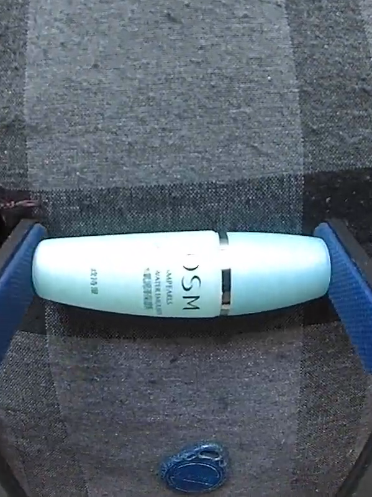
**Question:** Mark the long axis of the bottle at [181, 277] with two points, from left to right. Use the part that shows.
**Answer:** [32, 267] and [330, 270]

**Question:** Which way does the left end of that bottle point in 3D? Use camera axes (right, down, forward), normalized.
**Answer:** [-1.00, -0.01, 0.00]

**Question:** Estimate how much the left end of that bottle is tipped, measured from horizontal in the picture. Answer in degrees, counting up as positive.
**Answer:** 1

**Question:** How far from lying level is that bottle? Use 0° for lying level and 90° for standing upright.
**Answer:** 1 deg

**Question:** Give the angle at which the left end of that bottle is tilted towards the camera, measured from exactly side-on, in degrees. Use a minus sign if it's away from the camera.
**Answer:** -1

